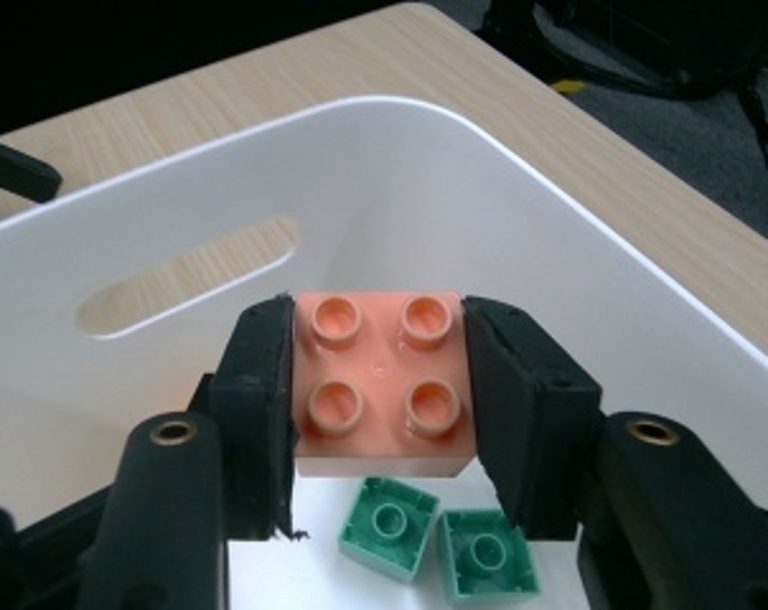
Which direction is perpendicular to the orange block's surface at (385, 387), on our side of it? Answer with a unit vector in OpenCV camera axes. (0.06, -0.43, -0.90)
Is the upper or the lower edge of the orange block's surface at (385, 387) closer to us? The lower edge
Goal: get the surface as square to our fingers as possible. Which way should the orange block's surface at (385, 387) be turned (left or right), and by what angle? Turn it 3° right
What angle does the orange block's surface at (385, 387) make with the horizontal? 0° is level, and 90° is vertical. 10°
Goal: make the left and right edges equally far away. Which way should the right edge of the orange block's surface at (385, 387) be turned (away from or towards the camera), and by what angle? Turn it 4° towards the camera
